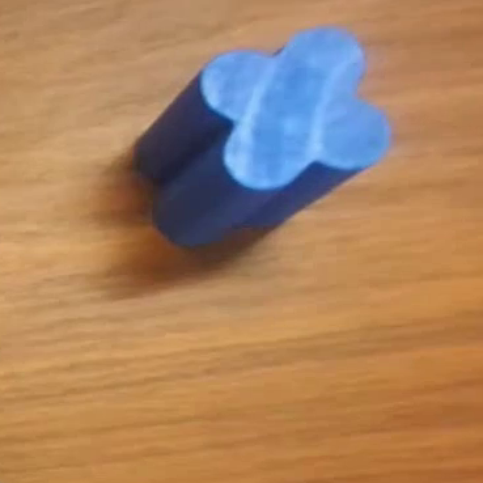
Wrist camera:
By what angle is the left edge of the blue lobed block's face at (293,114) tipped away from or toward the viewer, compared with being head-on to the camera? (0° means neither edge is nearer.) toward by 26 deg
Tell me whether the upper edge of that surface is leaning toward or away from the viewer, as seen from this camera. away
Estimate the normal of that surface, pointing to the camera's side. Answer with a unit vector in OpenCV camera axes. (0.38, -0.29, -0.88)
